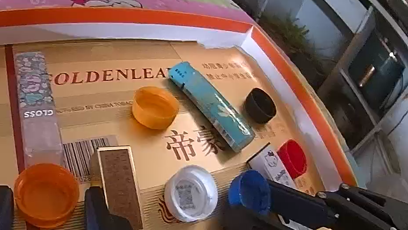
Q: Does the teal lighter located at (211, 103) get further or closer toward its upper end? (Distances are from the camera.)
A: further
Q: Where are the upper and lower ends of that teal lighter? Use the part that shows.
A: (173, 64) and (247, 146)
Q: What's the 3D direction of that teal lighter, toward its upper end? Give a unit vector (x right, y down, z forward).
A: [-0.64, -0.70, 0.31]
